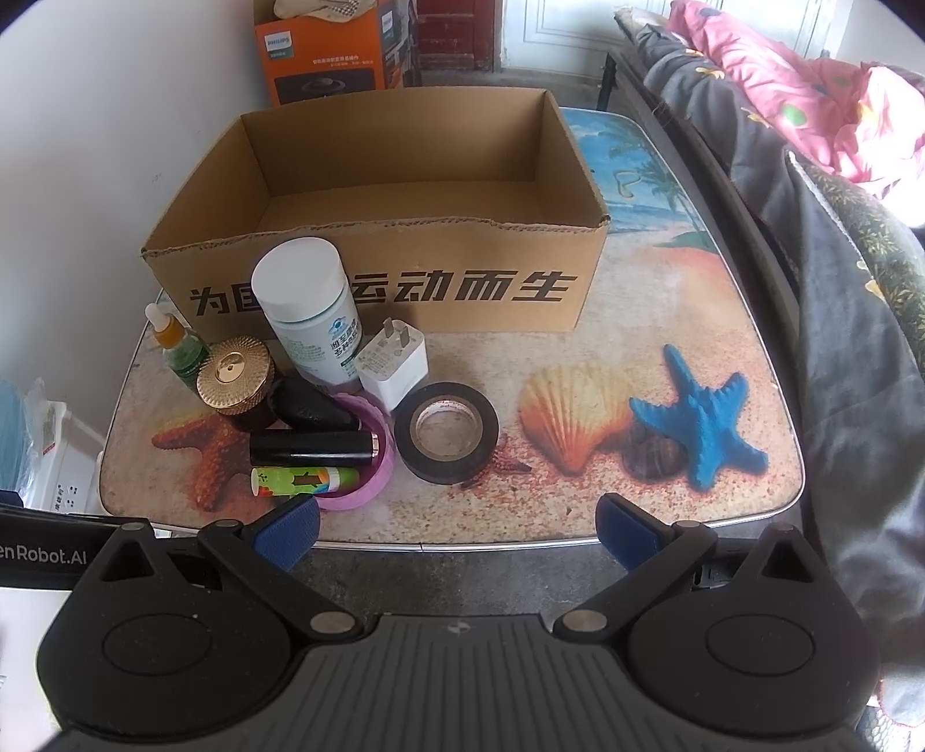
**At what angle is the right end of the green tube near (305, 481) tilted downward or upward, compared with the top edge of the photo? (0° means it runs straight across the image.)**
Up by 2°

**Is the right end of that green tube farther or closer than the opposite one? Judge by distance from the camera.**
Farther

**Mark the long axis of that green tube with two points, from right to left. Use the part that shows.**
(359, 478) and (251, 482)

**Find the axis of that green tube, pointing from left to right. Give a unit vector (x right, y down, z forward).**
(0.74, 0.08, 0.67)

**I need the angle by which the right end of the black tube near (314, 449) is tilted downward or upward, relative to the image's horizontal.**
0°

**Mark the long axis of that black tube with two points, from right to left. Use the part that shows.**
(378, 449) and (250, 448)

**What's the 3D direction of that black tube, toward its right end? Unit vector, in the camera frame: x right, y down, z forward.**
(0.92, 0.04, 0.40)

